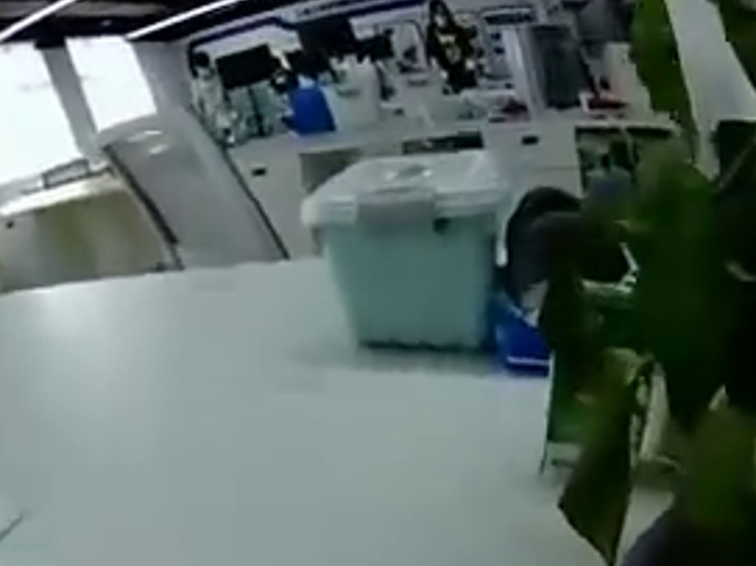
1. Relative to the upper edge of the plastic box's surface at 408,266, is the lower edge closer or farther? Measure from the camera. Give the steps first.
Normal (right, down, forward): x=-0.15, y=0.39, z=-0.91
Result: farther
